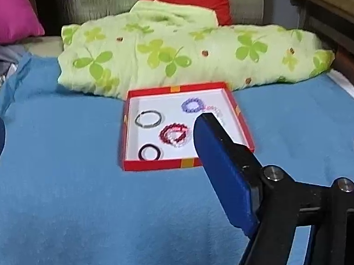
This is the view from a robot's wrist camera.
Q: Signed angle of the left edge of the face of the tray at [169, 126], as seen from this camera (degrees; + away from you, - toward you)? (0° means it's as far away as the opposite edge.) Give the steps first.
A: Normal (right, down, forward): (0.00, -0.75, -0.66)
Result: 2
